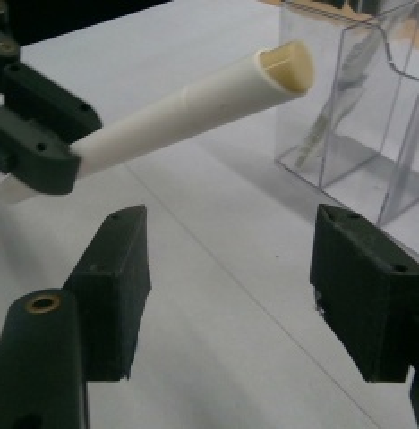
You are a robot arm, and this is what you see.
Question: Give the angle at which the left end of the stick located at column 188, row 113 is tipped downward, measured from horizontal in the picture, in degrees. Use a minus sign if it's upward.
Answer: 23

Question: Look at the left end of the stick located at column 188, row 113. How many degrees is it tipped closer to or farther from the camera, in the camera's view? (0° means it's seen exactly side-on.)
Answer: farther from the camera by 34°

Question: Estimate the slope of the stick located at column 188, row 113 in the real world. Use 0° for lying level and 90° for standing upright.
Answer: 27°

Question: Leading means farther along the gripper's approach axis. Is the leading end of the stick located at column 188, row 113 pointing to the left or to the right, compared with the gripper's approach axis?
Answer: to the left

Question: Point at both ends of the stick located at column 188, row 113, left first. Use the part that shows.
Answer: column 70, row 163 and column 311, row 61

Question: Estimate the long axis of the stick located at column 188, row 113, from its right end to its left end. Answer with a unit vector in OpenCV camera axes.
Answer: x=-0.83, y=0.20, z=0.53

